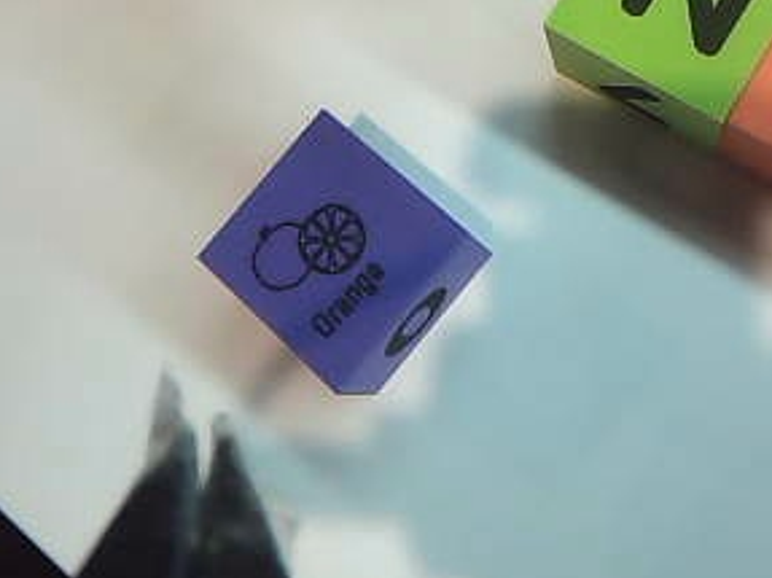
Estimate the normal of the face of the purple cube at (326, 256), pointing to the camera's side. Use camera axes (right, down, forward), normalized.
x=-0.16, y=-0.04, z=-0.99
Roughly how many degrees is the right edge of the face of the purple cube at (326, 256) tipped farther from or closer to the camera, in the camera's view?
12 deg closer to the camera
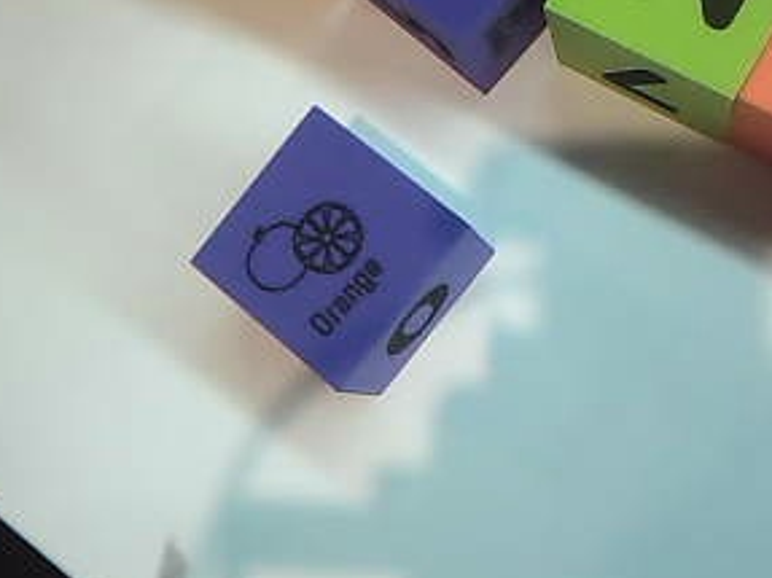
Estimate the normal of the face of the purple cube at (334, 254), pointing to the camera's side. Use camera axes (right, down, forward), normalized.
x=-0.17, y=-0.06, z=-0.98
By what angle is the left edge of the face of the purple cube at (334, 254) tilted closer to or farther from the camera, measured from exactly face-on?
12 deg farther from the camera
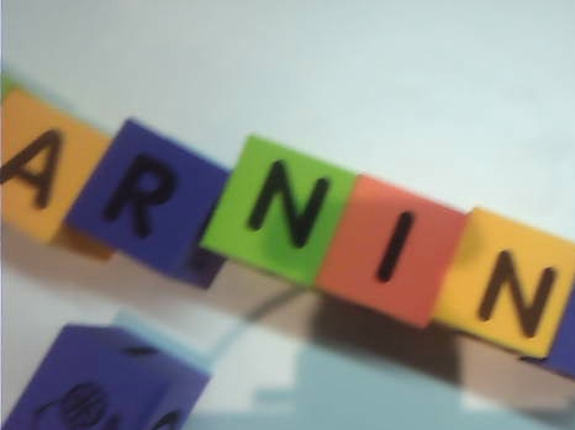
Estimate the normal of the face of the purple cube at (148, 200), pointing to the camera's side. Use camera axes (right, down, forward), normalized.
x=-0.15, y=-0.21, z=-0.97
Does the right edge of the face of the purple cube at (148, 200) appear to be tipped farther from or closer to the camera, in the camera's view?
closer to the camera
